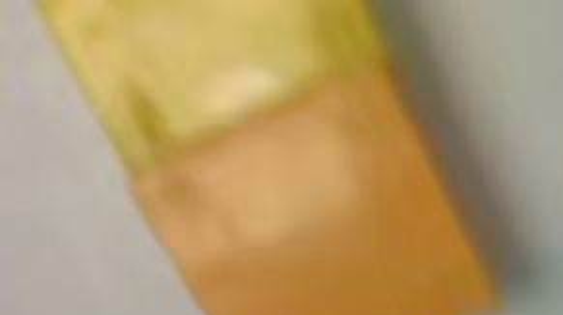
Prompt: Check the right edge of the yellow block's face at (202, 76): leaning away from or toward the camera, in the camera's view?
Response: Toward.

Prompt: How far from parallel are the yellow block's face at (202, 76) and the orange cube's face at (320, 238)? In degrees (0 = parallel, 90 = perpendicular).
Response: 1°.

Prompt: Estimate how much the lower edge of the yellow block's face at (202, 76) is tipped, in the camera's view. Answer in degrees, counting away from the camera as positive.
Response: 2

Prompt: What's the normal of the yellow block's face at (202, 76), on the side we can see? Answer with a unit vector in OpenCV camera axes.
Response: (-0.14, 0.09, -0.99)

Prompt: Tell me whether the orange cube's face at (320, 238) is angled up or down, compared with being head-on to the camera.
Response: Down.

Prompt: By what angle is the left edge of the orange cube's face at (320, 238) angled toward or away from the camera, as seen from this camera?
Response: 5° away.

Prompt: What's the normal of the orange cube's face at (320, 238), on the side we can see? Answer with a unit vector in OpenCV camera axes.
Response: (-0.12, 0.08, -0.99)

